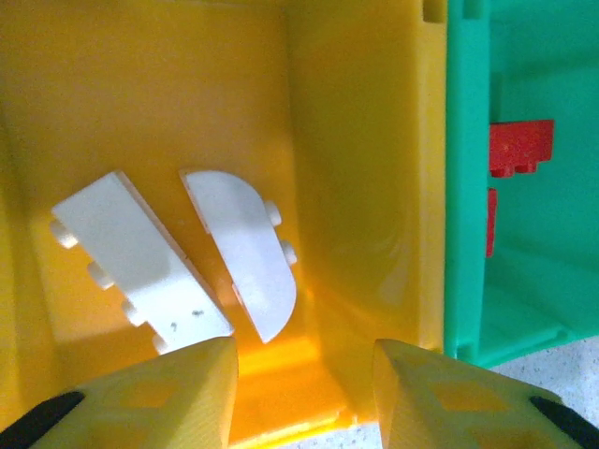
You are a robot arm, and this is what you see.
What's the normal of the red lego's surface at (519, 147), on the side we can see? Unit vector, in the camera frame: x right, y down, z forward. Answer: [0.39, 0.19, -0.90]
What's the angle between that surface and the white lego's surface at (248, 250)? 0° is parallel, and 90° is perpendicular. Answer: 2 degrees
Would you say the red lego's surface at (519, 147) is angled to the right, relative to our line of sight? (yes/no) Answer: yes
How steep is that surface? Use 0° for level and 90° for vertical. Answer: 1 degree
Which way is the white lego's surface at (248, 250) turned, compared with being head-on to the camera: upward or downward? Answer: down
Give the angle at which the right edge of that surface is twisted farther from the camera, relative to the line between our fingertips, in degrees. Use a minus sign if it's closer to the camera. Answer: 23
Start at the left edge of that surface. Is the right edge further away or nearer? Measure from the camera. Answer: further away
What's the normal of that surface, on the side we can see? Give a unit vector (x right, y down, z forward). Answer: [0.38, 0.17, -0.91]
